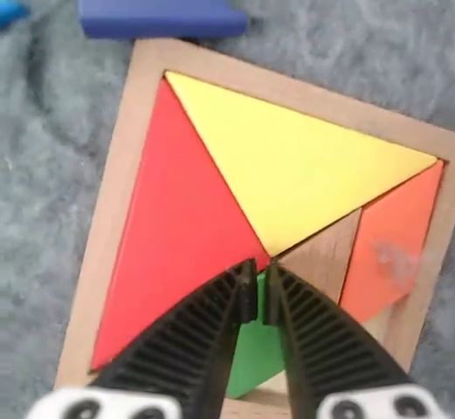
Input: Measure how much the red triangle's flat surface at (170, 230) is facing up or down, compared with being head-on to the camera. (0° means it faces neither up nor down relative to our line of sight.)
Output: 9 deg down
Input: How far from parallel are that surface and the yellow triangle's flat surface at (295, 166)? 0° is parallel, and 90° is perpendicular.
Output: 1 deg
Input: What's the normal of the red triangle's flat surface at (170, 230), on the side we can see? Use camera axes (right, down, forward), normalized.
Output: (0.07, 0.11, -0.99)
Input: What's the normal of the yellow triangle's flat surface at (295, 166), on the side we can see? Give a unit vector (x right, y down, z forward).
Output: (0.05, 0.12, -0.99)
